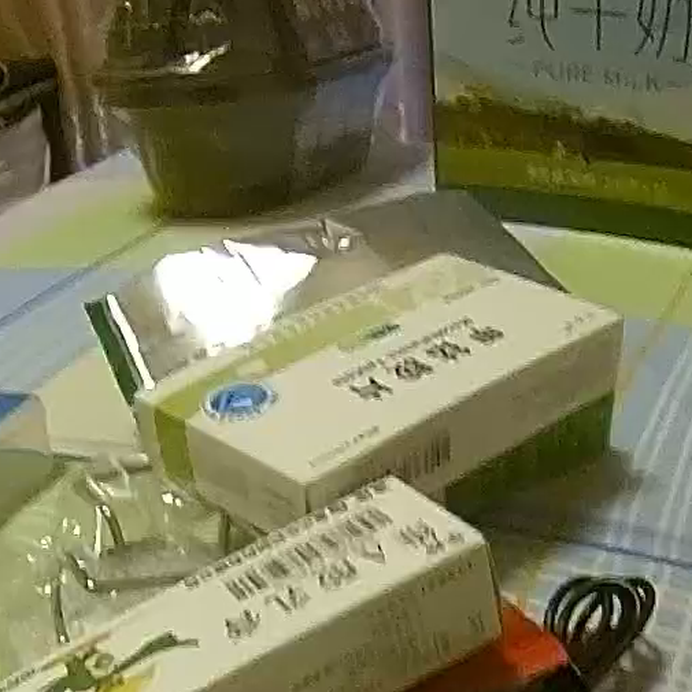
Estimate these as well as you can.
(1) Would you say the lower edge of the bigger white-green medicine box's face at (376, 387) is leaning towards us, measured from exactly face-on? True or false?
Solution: True
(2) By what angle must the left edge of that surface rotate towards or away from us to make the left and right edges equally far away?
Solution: Turn it towards us by 7 degrees
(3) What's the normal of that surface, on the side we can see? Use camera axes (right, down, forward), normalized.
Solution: x=-0.08, y=-0.88, z=-0.47
